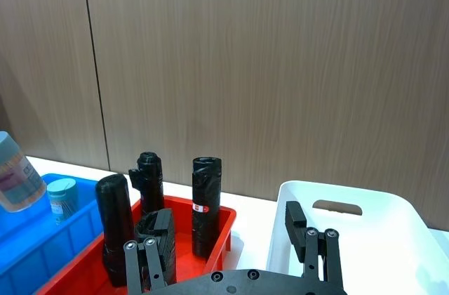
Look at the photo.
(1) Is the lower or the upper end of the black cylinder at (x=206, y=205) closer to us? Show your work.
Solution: Ends: lower (x=203, y=258); upper (x=208, y=157)
Axis, upper to lower (right, down, forward): (-0.05, 0.97, 0.25)
Result: The upper end.
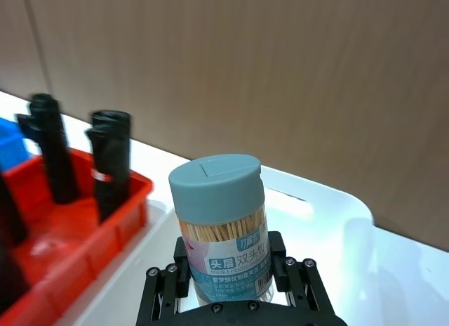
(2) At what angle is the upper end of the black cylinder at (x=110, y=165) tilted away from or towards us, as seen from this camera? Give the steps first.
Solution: Ends: upper (x=108, y=110); lower (x=112, y=220)
Axis, lower to upper (right, down, forward): (0.15, -0.87, -0.47)
Result: 31 degrees towards us.
